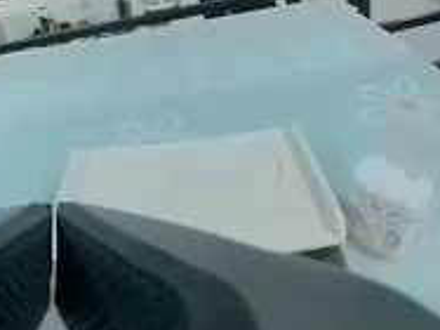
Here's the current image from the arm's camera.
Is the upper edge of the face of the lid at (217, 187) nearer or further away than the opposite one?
further away

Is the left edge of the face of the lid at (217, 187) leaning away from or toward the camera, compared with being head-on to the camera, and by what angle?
3° away from the camera

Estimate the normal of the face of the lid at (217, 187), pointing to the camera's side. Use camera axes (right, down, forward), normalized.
[-0.05, -0.70, -0.71]

